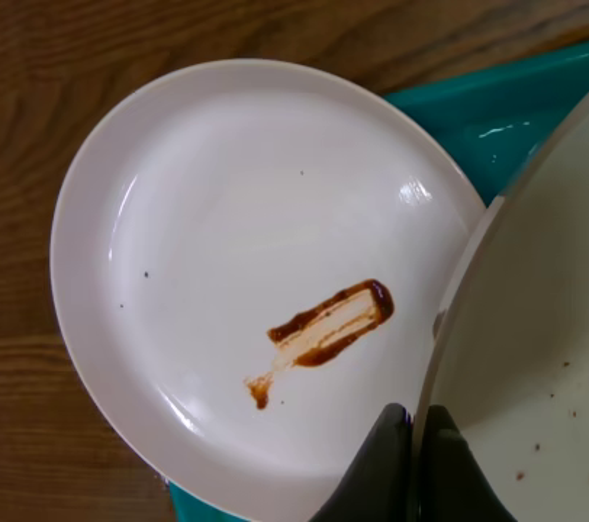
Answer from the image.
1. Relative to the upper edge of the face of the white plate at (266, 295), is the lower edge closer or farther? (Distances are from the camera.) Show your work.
Normal (right, down, forward): (-0.44, 0.21, -0.87)
Result: Farther
